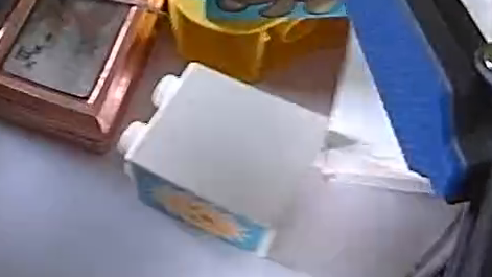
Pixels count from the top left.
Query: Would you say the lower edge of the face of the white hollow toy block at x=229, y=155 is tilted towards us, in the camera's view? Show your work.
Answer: Normal (right, down, forward): x=0.11, y=-0.28, z=-0.95
Result: yes
